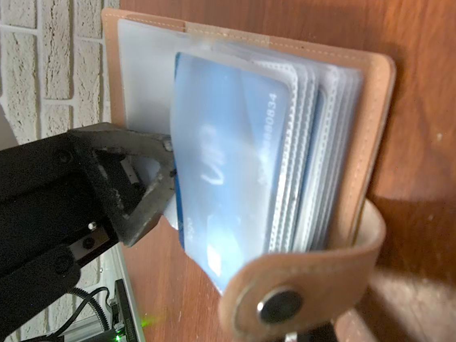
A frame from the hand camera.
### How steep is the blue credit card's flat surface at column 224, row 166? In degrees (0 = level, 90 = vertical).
7°.

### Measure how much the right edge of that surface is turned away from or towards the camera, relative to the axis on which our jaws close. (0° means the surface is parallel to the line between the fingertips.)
Towards by 44°.

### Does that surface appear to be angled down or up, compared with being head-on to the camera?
Down.

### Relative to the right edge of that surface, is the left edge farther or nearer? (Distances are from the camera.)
Farther.

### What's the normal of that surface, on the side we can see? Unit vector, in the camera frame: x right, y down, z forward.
[-0.85, 0.19, -0.50]

